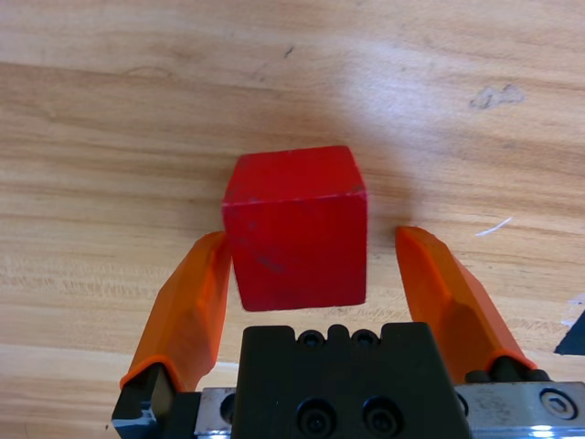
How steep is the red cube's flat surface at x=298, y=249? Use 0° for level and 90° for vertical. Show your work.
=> Normal (right, down, forward): x=-0.01, y=0.47, z=-0.88
Up: x=-0.02, y=0.49, z=-0.87
Result: 2 deg
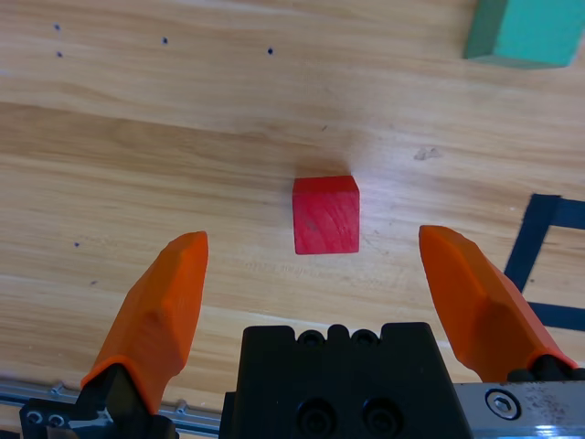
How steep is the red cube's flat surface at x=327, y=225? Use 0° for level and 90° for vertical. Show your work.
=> Normal (right, down, forward): x=-0.05, y=0.31, z=-0.95
Up: x=-0.06, y=0.34, z=-0.94
Result: 2 deg
